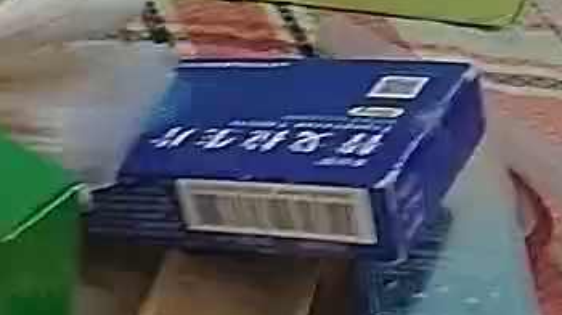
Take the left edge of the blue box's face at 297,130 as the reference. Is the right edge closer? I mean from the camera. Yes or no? Yes
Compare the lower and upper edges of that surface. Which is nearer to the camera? Lower
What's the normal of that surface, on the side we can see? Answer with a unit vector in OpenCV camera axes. (-0.18, -0.86, -0.48)
